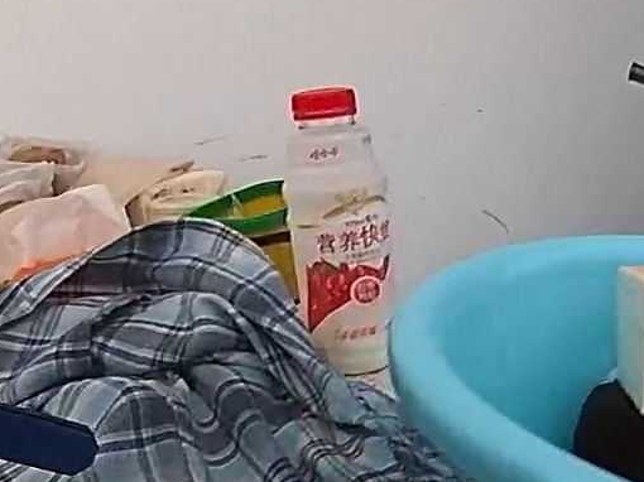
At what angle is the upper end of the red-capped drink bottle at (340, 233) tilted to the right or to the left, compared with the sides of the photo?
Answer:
to the left by 6 degrees
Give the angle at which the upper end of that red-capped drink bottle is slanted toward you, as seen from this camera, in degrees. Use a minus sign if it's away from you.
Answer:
11
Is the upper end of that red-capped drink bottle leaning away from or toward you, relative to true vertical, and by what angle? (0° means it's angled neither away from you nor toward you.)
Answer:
away from me by 5 degrees
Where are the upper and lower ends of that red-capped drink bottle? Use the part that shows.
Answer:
(324, 87) and (354, 381)
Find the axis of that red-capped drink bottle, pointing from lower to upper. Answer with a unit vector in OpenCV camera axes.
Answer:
x=-0.10, y=-0.98, z=-0.20
